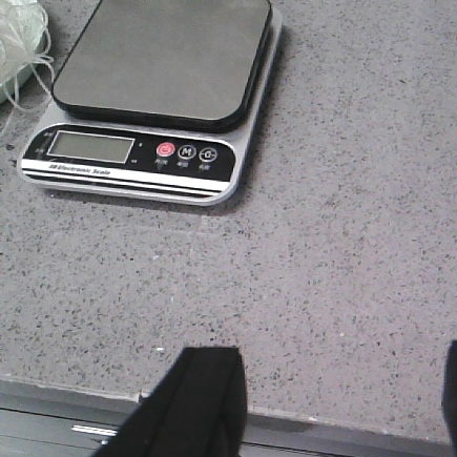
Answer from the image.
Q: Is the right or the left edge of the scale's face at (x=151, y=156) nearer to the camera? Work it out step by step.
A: Normal (right, down, forward): x=-0.19, y=-0.43, z=-0.88
Result: Right
